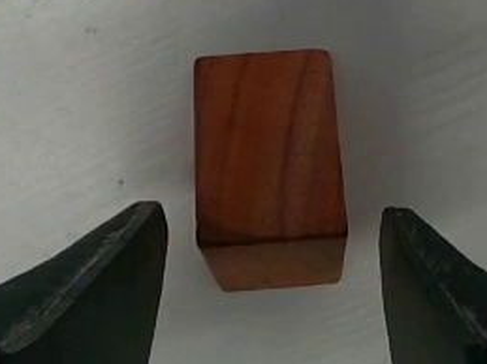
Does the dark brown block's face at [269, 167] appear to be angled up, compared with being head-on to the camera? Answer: Yes
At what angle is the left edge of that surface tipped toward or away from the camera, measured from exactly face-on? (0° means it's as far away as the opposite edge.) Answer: 2 degrees away from the camera
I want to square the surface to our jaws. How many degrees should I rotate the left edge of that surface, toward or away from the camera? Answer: 0 degrees
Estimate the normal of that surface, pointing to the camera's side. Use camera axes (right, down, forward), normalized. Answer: (-0.07, -0.14, -0.99)
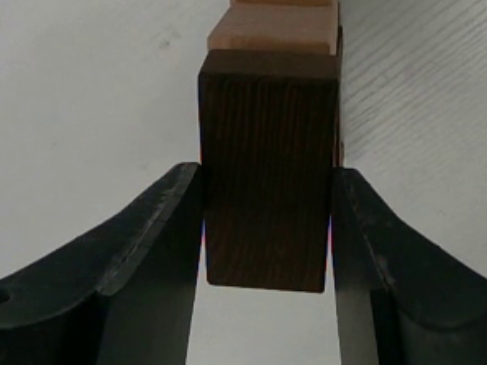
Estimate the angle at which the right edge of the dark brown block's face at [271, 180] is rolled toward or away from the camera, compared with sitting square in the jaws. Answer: 5 degrees toward the camera
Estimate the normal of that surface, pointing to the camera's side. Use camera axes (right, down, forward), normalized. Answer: (-0.17, 0.49, -0.85)
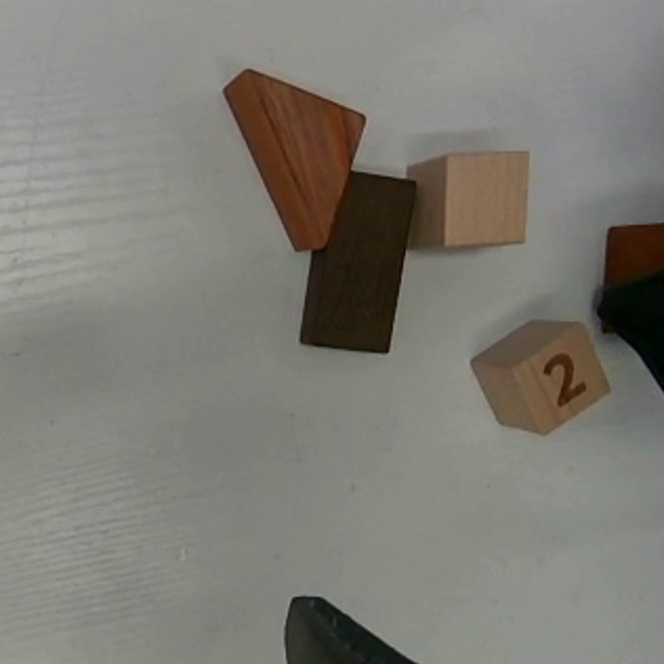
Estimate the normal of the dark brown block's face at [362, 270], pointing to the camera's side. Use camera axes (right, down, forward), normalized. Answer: (0.37, 0.05, -0.93)
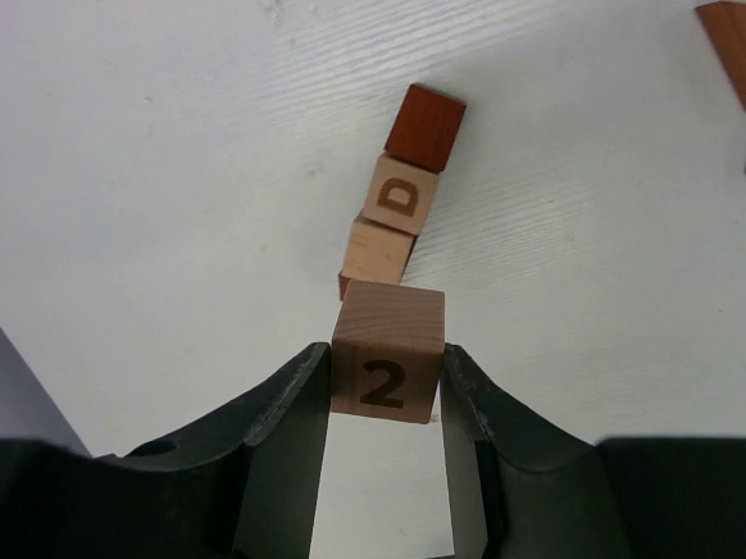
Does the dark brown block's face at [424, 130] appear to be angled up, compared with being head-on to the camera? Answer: Yes
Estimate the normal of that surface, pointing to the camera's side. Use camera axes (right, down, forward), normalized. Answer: (0.10, -0.32, -0.94)
